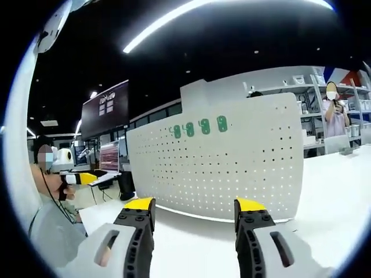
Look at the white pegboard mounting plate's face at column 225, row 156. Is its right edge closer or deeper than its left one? closer
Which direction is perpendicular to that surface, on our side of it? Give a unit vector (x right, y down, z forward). [-0.55, 0.05, -0.84]
